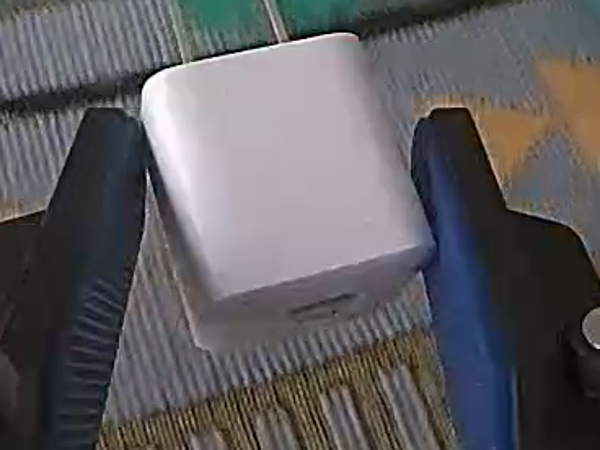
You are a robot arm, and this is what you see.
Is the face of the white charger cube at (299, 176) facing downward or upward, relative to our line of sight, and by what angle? up by 19 degrees
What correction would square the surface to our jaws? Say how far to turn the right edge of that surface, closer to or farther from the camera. turn it closer to the camera by 6 degrees
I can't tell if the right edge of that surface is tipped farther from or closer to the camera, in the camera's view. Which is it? farther
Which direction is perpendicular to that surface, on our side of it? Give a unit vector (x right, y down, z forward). (0.15, -0.27, -0.95)
